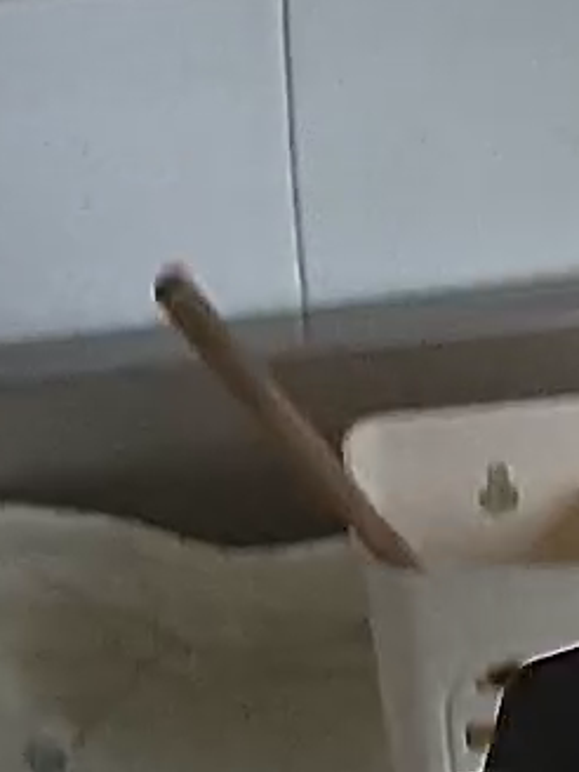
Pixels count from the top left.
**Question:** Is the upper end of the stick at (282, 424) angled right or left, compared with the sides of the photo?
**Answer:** Left.

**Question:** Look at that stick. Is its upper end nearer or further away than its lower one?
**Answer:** Nearer.

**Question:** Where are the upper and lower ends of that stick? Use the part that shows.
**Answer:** (161, 273) and (408, 572)

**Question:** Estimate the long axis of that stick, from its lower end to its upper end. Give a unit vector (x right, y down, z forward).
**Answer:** x=-0.49, y=-0.62, z=-0.61

